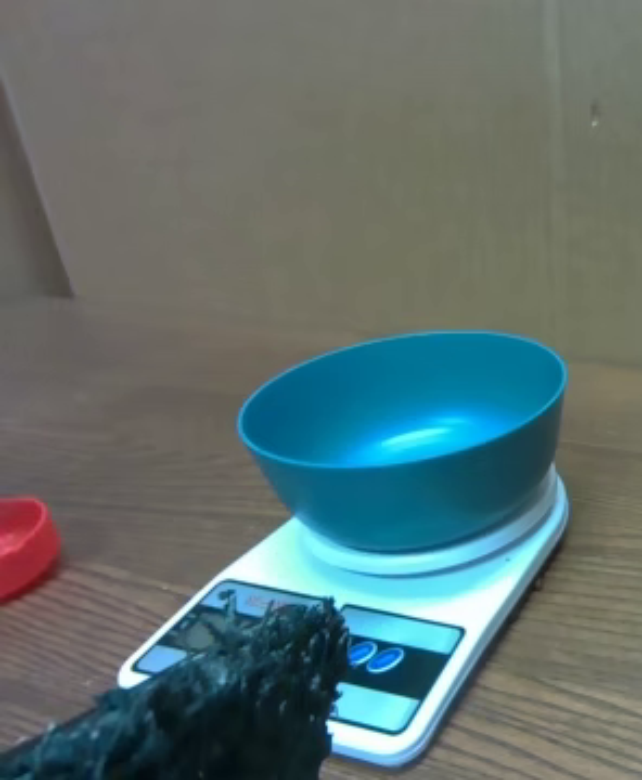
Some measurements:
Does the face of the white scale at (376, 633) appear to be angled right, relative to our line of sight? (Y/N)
N
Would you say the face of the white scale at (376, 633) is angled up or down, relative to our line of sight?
up
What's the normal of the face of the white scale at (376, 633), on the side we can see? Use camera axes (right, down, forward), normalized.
[-0.25, -0.86, -0.45]
